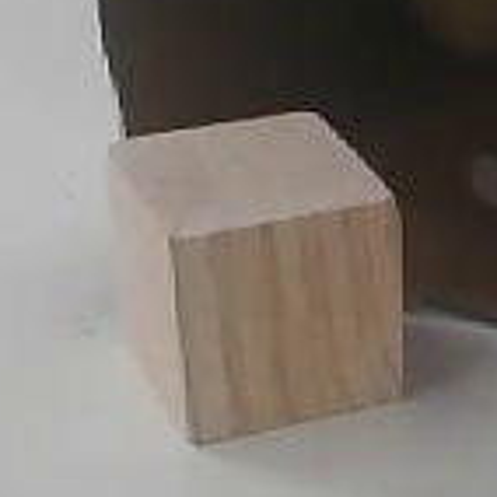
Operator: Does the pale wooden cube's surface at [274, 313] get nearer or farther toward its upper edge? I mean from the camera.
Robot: Nearer.
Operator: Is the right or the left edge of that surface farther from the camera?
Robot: Right.
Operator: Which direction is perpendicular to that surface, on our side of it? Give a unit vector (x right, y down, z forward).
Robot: [0.32, 0.42, -0.85]
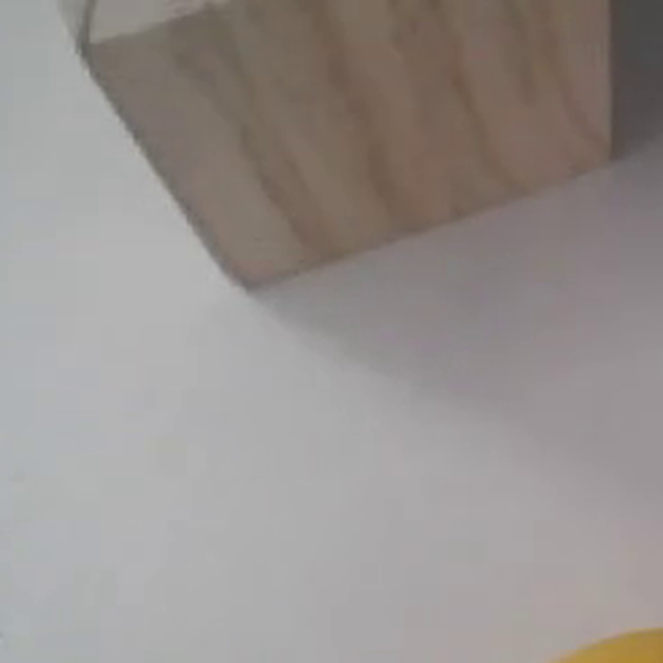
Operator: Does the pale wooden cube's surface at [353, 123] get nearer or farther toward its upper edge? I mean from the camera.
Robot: Nearer.
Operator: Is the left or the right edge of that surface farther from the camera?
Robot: Right.
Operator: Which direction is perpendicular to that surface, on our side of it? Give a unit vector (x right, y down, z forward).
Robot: [0.32, 0.85, -0.42]
